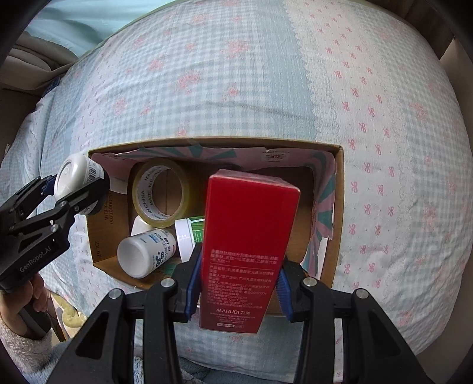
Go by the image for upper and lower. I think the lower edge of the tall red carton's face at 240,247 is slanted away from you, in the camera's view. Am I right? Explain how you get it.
Normal (right, down, forward): [-0.05, 0.16, -0.99]
Result: Yes.
